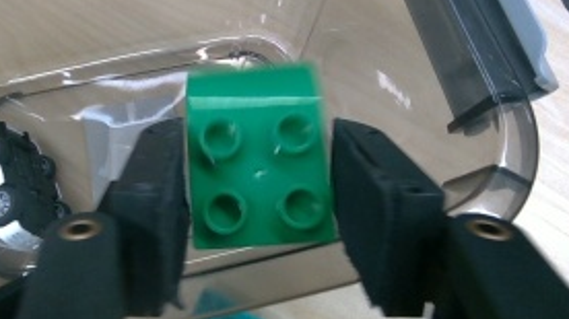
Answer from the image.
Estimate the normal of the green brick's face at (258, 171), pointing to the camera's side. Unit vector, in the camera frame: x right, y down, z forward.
(0.10, 0.00, -1.00)

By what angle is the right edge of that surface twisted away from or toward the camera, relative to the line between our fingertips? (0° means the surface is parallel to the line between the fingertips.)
3° toward

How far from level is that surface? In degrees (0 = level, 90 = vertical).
17°

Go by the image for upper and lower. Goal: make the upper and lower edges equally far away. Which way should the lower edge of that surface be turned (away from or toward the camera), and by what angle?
Turn it 2° toward the camera

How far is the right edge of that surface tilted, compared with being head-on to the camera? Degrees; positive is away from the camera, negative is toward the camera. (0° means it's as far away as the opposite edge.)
2

